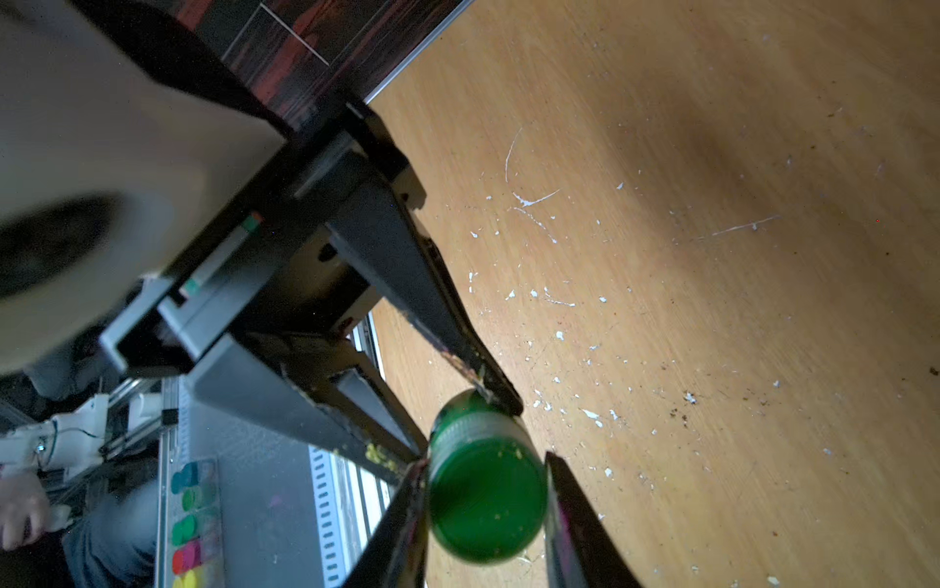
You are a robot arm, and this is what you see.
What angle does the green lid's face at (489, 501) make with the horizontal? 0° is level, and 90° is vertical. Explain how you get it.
Normal (right, down, forward): (0.00, 0.04, -1.00)
Up: (-0.48, -0.19, -0.85)
Result: 32 degrees.
